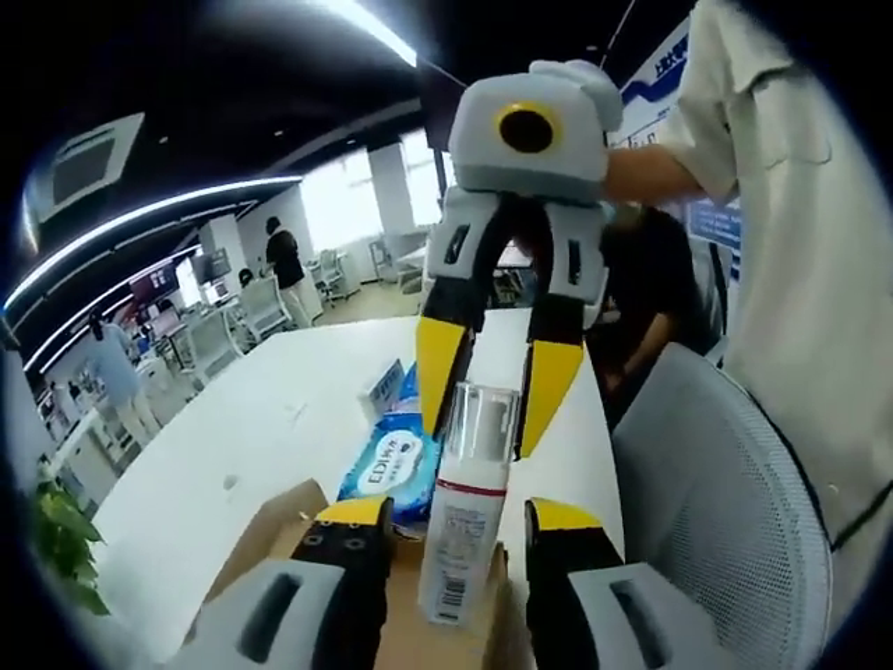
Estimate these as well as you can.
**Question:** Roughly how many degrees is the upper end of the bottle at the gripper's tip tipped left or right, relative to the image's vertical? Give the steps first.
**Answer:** Ends: upper (487,385); lower (443,624)
Result: 10° right

